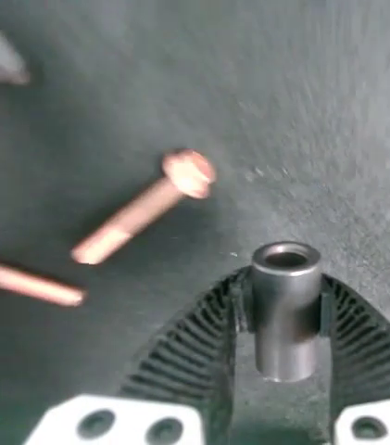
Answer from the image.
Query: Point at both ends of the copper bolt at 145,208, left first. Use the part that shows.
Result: 77,262 and 207,159
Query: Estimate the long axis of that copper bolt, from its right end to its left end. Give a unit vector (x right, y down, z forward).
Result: x=-0.70, y=0.53, z=0.48
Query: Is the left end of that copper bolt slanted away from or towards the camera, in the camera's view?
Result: away
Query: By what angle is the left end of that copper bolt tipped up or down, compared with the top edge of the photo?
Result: 38° down
